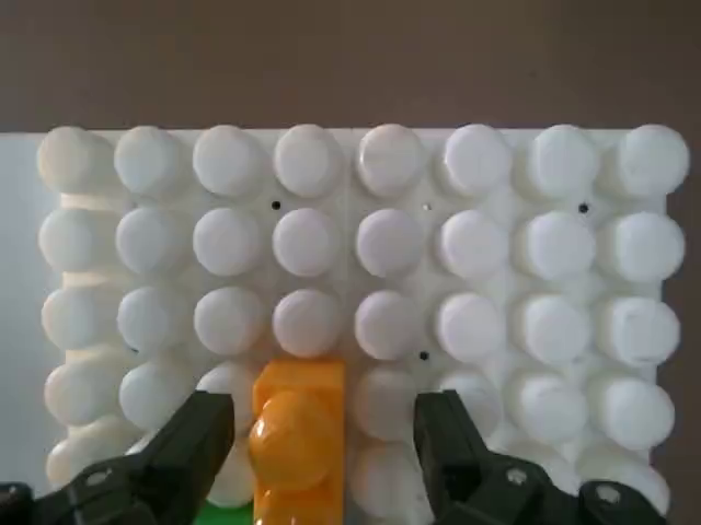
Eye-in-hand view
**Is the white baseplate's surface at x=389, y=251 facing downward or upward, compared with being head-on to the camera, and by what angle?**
down by 1 degree

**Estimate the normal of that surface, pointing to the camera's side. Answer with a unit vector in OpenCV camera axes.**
(-0.07, 0.05, -1.00)

